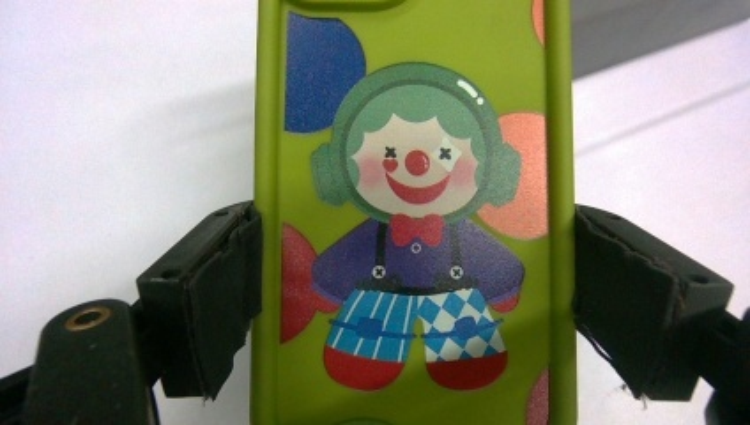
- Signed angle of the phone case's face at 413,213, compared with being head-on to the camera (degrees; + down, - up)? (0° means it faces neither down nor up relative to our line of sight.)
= -5
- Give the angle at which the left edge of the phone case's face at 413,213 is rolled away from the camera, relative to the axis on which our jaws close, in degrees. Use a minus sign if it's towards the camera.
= 1
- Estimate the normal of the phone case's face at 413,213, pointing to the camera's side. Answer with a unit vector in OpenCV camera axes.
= [-0.02, -0.09, -1.00]
